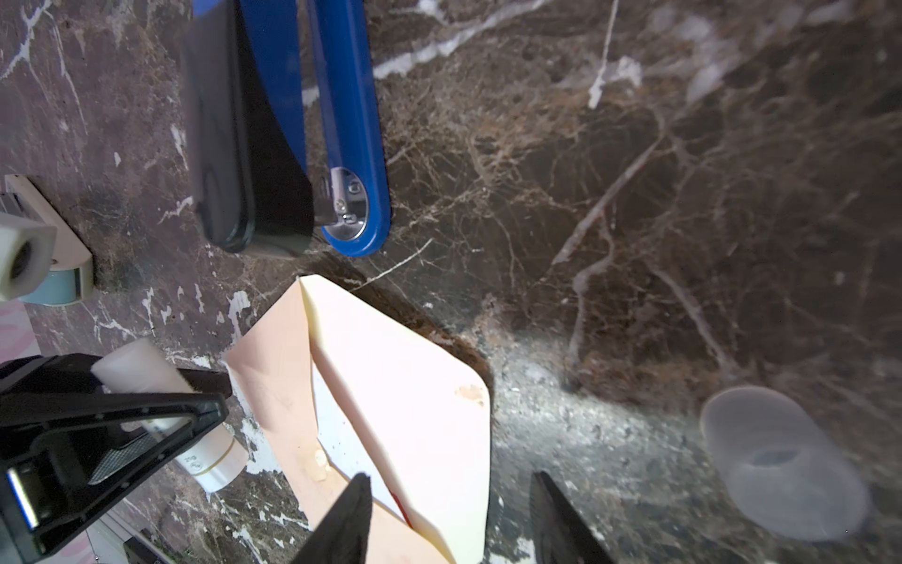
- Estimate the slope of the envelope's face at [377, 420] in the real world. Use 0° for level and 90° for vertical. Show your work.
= Normal (right, down, forward): (-0.41, 0.22, -0.88)
Up: (-0.43, 0.22, -0.88)
Result: 1 deg.
